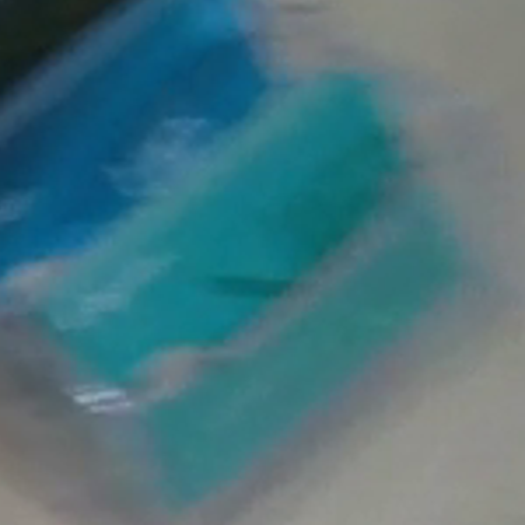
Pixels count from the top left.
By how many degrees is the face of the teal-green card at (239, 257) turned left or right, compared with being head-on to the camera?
37° right
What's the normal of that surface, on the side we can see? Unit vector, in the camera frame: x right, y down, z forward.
[0.60, -0.16, -0.78]
